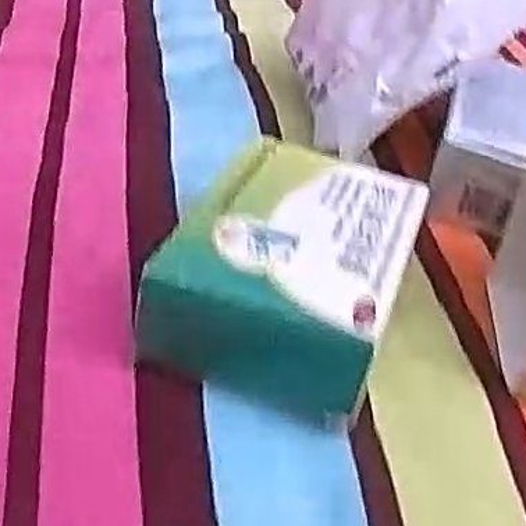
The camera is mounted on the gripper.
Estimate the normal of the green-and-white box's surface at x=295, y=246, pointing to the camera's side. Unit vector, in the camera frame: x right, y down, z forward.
x=0.16, y=-0.83, z=-0.53
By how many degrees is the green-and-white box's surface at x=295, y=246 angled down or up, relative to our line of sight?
59° up
